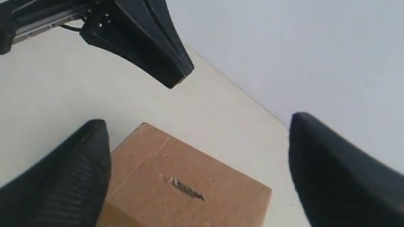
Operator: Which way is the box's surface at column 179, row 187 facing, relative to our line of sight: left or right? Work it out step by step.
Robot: Normal (right, down, forward): x=0.25, y=-0.78, z=-0.57
Result: Right
